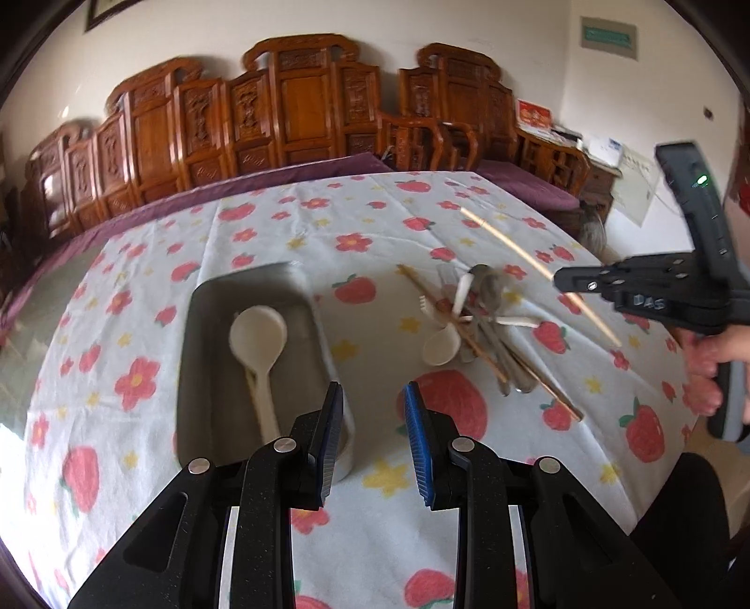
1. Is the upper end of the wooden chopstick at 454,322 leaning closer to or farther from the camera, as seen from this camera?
farther
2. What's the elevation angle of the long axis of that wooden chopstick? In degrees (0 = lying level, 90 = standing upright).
1°
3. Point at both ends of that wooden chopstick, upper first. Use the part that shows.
398,264 and 507,382
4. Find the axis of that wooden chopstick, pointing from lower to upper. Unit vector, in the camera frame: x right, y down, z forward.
x=-0.45, y=-0.60, z=0.66
